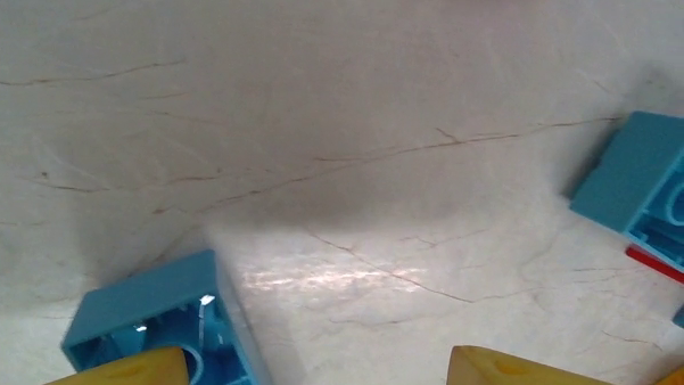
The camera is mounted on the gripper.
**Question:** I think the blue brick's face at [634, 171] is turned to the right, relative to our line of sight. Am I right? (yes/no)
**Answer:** no

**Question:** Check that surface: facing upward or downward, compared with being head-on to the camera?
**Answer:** up

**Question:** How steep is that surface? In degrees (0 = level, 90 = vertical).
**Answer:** 89 degrees

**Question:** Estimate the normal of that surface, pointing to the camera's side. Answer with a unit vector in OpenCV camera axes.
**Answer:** x=-0.83, y=-0.40, z=-0.38

